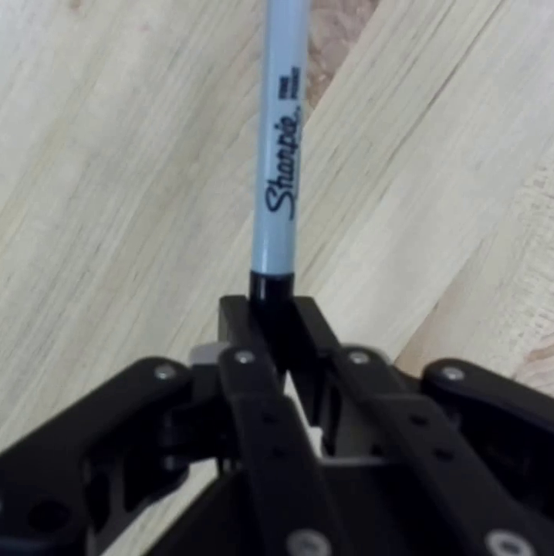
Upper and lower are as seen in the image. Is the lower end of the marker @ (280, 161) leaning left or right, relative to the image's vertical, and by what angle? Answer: Left by 5°.
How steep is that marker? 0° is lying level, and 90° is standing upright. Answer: 2°.
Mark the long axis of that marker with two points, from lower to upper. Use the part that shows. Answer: (268, 305) and (293, 0)
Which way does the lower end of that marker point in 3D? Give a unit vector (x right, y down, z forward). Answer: x=-0.08, y=0.99, z=0.12
